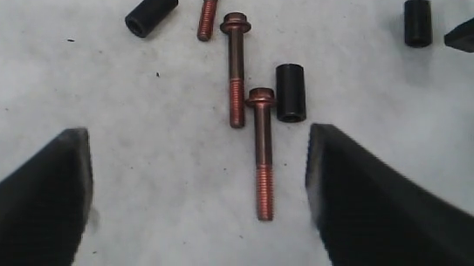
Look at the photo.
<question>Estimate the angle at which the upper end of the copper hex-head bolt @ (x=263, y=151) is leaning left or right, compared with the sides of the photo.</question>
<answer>Left by 2 degrees.</answer>
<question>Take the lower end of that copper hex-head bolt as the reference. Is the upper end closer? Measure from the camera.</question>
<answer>No.</answer>
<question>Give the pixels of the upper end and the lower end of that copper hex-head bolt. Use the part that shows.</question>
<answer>(x=261, y=88) and (x=266, y=220)</answer>
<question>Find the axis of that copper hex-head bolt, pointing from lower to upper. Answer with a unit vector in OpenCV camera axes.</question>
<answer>(0.00, -0.98, 0.19)</answer>
